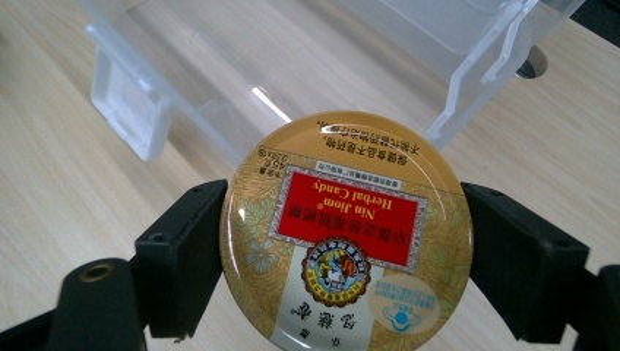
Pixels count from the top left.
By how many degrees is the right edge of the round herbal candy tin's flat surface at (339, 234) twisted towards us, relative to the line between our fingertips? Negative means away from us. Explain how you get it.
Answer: Normal (right, down, forward): [0.00, -0.21, -0.98]
Line between the fingertips: [1.00, 0.01, 0.01]
Result: 0
